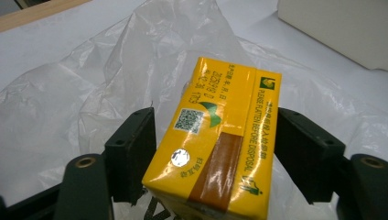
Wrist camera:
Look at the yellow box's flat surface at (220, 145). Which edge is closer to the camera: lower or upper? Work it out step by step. Normal (right, down, forward): (0.00, -0.55, -0.84)
Result: lower
